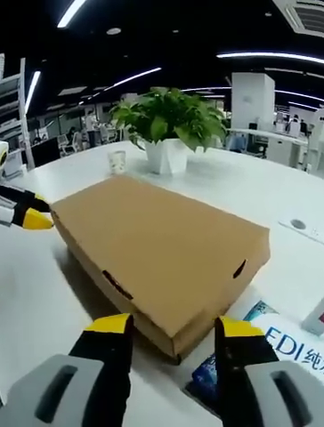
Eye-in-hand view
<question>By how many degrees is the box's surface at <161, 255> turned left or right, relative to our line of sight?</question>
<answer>Left by 8°</answer>
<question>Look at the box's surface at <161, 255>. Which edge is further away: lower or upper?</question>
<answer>The upper edge</answer>
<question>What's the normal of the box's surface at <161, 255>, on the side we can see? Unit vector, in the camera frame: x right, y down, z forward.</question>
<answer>(-0.08, -0.86, -0.50)</answer>
